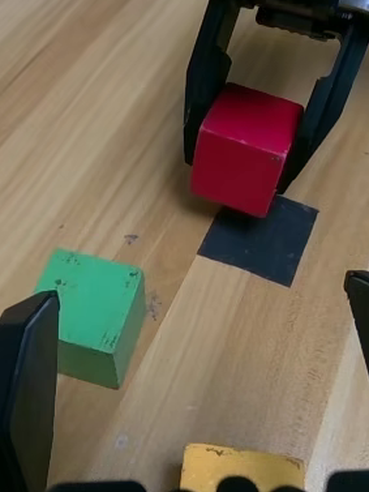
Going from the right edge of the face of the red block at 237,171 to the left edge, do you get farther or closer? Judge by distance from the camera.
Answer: Farther.
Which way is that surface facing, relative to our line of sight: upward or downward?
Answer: Down.
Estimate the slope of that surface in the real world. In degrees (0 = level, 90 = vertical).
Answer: 81°.
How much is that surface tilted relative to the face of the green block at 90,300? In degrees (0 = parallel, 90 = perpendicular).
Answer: 80°.
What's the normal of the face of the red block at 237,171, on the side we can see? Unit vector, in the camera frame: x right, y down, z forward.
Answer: x=-0.36, y=0.63, z=-0.68
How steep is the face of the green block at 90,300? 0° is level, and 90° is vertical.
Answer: 2°.
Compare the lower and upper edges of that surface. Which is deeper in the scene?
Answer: Upper.
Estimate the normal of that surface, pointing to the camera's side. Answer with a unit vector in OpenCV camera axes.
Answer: x=0.06, y=-0.57, z=-0.82
